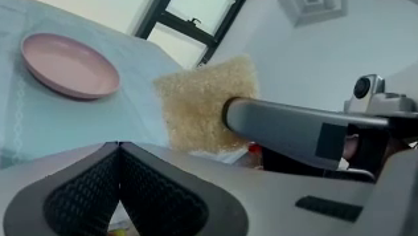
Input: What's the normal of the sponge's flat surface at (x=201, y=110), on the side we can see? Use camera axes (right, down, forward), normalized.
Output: x=-0.14, y=0.18, z=-0.97
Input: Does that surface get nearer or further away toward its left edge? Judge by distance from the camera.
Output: Further away
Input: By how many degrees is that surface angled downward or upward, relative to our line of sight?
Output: 9 degrees down
